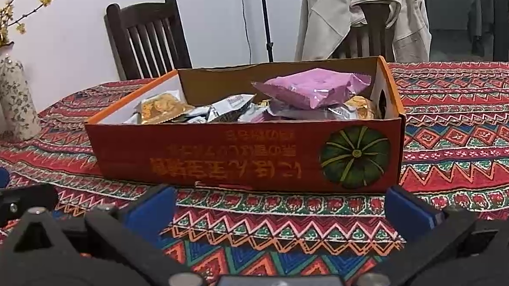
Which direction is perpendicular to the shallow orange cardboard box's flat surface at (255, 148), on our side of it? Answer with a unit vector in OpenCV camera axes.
(-0.27, 0.51, -0.82)
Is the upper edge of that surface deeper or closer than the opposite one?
Closer
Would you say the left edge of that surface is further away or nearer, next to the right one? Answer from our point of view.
Further away
